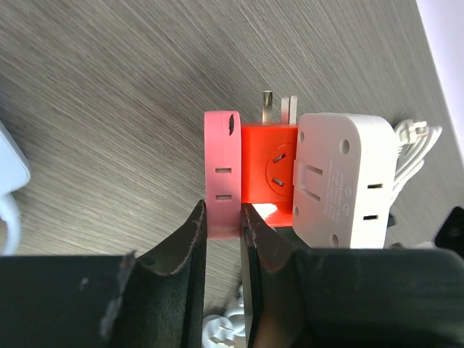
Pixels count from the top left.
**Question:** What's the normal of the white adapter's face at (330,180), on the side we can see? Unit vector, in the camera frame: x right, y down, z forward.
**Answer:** (-0.96, 0.04, -0.27)

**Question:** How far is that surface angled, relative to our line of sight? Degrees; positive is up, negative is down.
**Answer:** -4

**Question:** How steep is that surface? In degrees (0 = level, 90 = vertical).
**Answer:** 73°.

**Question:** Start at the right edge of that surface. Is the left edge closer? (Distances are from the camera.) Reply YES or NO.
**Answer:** NO

